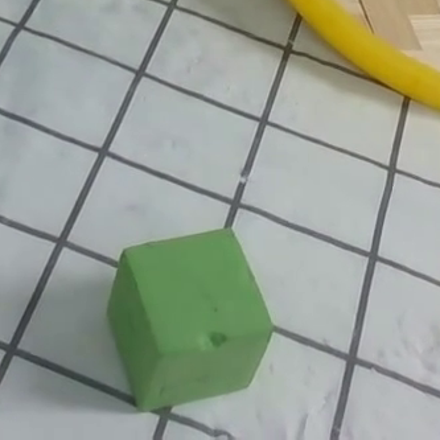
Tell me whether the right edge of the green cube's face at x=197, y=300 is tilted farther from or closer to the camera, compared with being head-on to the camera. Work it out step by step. Normal (right, down, forward): (0.20, -0.55, -0.81)
Result: farther from the camera
